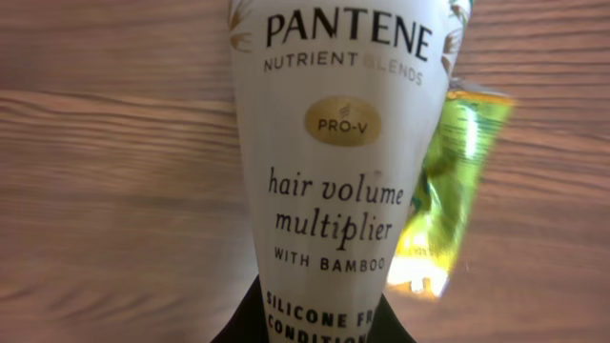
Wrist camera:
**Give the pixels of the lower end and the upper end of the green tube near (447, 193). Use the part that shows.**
(414, 298) and (481, 83)

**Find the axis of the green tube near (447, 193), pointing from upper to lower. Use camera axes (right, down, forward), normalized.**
x=-0.10, y=0.92, z=0.38

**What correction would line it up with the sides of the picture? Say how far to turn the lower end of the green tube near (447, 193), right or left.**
turn it 17° right

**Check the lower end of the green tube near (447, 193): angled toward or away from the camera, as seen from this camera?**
away

